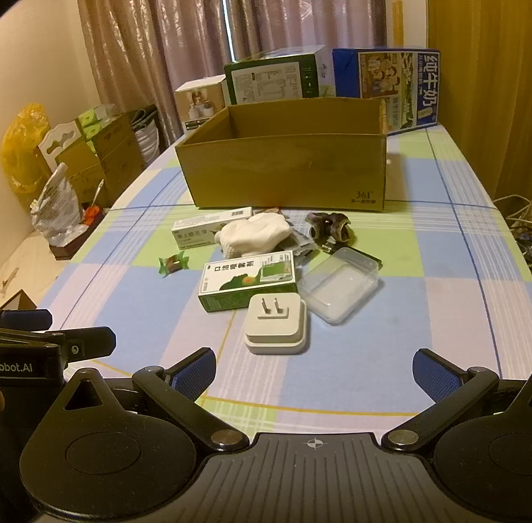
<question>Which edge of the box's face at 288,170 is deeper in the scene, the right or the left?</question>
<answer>left</answer>
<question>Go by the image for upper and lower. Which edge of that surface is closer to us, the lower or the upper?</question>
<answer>upper</answer>
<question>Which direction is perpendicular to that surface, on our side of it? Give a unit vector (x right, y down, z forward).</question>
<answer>(-0.28, 0.71, -0.64)</answer>
